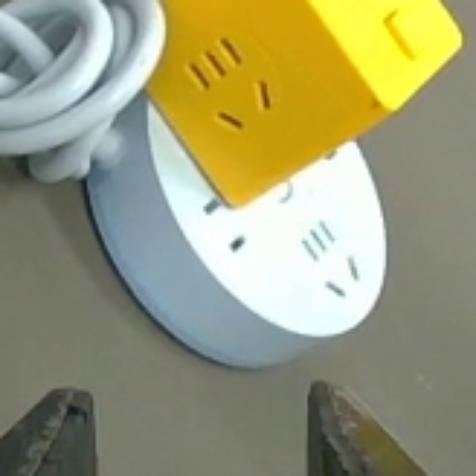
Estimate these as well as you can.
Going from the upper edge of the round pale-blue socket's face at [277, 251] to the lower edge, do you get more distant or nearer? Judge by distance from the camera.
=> Nearer.
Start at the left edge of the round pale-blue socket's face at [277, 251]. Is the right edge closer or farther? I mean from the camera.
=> Farther.
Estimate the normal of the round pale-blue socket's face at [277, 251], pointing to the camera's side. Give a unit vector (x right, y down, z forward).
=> x=0.68, y=-0.38, z=-0.63
